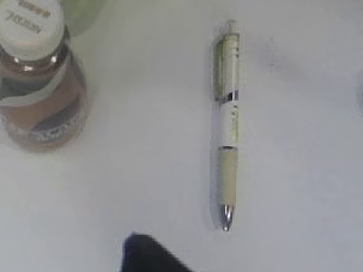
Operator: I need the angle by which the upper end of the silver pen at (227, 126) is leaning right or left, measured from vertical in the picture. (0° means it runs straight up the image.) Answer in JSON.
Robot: {"direction": "none", "degrees": 0}
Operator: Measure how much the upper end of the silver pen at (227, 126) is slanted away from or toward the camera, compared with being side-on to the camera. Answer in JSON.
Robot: {"direction": "away", "degrees": 18}
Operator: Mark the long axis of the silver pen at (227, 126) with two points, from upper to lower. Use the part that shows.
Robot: (228, 22) and (227, 230)
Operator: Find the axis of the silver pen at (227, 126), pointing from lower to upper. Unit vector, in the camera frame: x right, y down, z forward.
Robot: (0.03, -0.96, 0.29)
